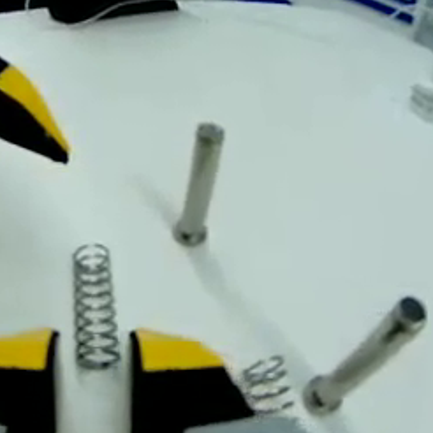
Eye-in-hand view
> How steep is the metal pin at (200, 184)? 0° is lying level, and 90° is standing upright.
89°
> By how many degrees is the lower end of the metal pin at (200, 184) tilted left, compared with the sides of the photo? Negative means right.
12
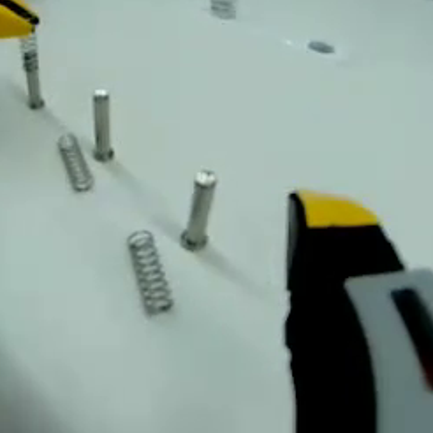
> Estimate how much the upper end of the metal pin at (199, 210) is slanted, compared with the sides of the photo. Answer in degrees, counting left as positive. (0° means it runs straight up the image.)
-11
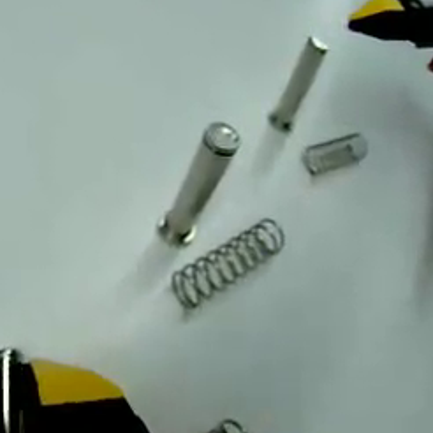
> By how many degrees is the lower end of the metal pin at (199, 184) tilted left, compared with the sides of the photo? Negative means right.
27
